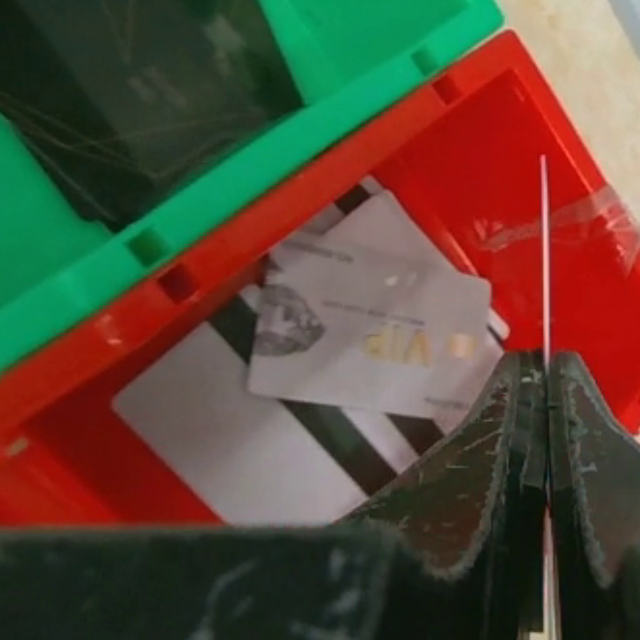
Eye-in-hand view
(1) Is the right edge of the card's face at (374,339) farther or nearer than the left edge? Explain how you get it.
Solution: Normal (right, down, forward): (0.42, -0.10, -0.90)
Result: farther
